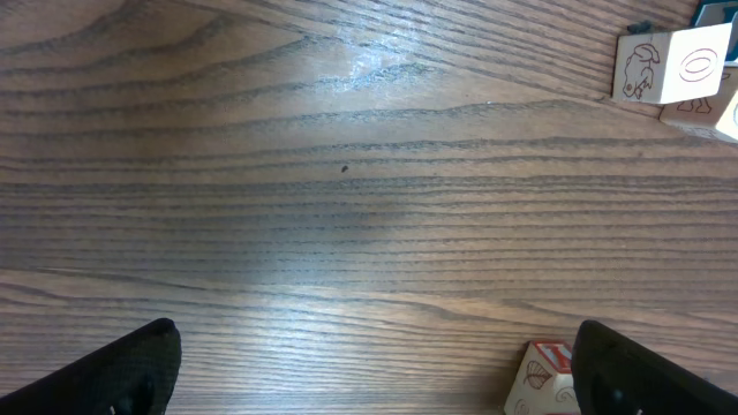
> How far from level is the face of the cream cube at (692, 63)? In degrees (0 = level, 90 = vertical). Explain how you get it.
Normal (right, down, forward): [0.15, 0.35, -0.92]
Up: [0.20, 0.35, -0.91]
Result: 3 degrees.
